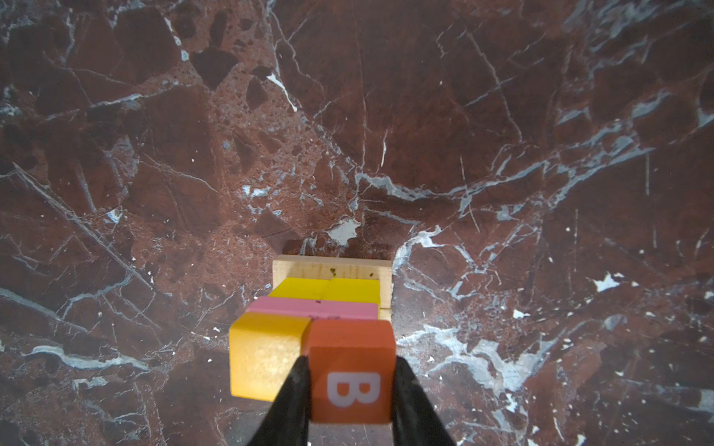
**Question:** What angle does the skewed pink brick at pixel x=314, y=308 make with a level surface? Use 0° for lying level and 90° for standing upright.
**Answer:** 2°

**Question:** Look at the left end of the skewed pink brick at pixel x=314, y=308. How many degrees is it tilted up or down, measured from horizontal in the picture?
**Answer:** up by 4°

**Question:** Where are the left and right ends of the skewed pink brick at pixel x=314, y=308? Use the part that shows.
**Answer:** x=247, y=303 and x=378, y=313

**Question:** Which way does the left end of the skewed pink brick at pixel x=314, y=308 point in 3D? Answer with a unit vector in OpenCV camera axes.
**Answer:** [-1.00, -0.04, 0.06]

